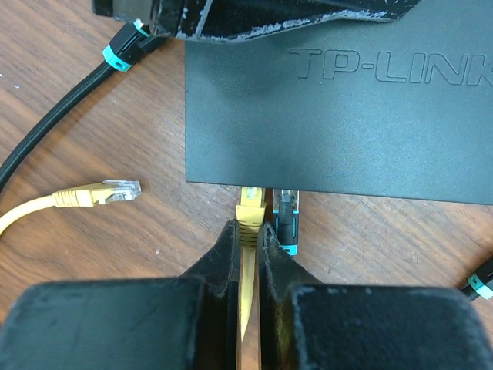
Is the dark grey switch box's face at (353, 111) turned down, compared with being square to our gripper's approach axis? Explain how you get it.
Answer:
Normal (right, down, forward): (-0.12, 0.23, -0.97)
Fingers: (0.01, -0.76, 0.65)
Result: nope
